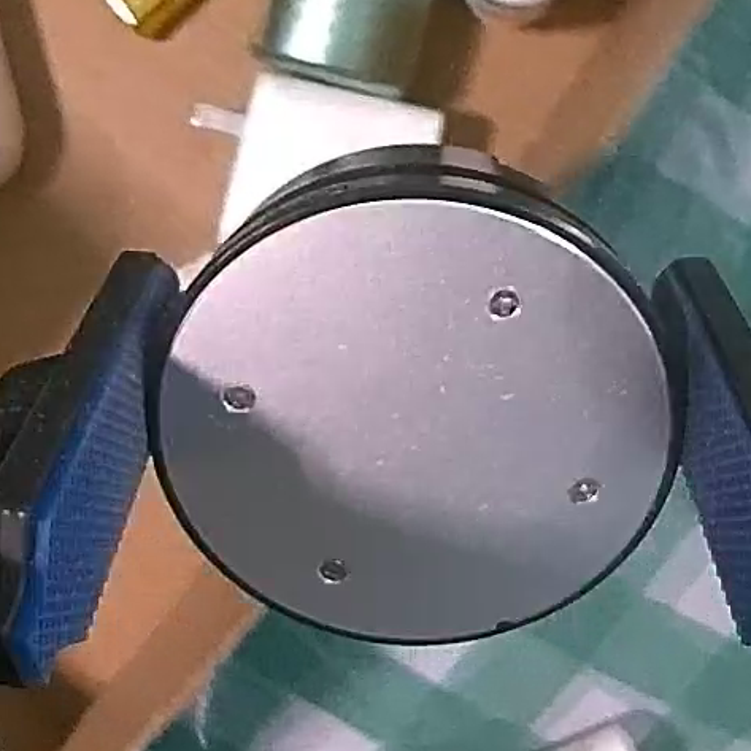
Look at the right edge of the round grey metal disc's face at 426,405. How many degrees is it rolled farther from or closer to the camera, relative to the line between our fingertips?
closer by 1 degree
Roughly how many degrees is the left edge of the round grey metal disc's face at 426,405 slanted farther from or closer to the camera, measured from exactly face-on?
0 degrees
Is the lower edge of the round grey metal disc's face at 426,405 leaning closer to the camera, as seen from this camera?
no
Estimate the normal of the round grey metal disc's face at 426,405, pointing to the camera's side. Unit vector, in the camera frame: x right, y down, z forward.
(-0.05, 0.35, -0.94)
